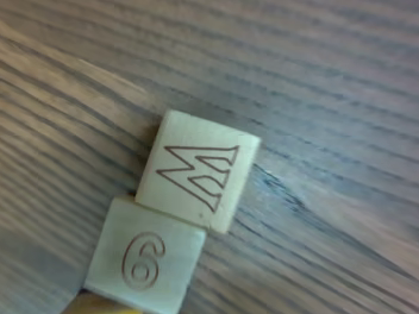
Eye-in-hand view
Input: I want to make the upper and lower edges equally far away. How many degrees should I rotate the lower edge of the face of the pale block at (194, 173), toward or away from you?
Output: turn it 3 deg away from me
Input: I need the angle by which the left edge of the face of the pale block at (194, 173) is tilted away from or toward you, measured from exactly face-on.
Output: 1 deg toward me
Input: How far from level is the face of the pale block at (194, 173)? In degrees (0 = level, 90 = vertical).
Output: 2 deg
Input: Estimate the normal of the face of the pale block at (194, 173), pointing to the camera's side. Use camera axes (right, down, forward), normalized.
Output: (0.06, -0.10, -0.99)
